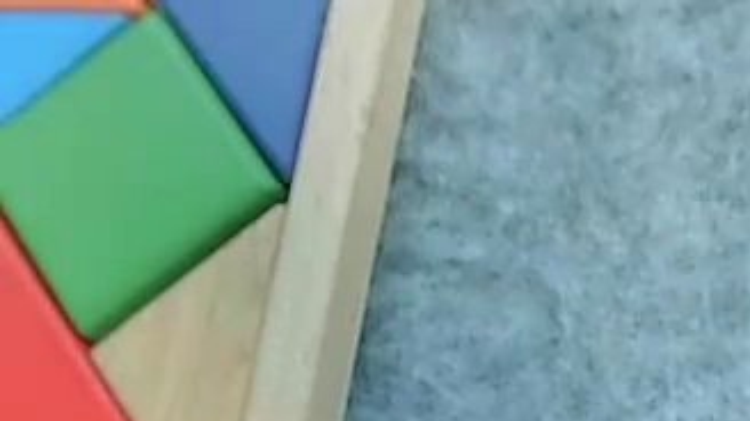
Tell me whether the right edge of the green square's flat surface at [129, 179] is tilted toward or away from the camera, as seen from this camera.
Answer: Toward.
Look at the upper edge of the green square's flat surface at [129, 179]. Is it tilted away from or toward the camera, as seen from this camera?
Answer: Away.
